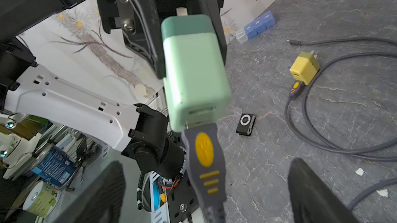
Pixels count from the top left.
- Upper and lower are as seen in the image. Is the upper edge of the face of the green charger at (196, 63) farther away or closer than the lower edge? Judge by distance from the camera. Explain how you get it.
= Normal (right, down, forward): (0.12, -0.20, -0.97)
Result: Farther away.
